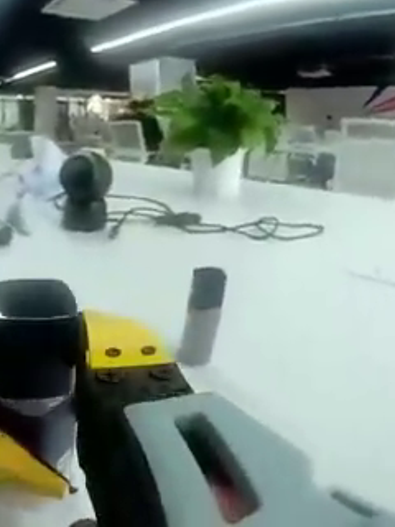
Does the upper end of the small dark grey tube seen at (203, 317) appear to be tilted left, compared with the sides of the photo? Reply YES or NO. NO
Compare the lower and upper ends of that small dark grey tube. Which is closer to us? the upper end
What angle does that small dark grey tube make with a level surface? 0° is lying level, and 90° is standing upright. 85°
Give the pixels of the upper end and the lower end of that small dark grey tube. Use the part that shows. (210, 267) and (192, 366)
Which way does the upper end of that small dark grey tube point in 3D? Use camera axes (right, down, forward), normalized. [0.08, -0.95, -0.31]
